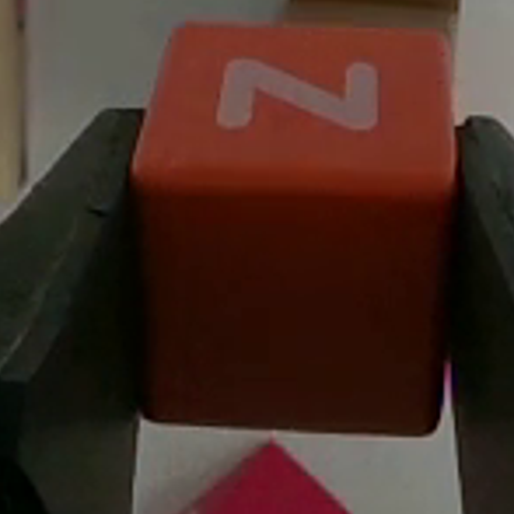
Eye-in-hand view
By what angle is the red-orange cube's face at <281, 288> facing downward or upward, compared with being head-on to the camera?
39° down
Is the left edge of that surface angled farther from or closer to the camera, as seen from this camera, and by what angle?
4° farther
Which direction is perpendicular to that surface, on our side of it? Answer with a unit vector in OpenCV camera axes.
(-0.08, 0.61, -0.79)
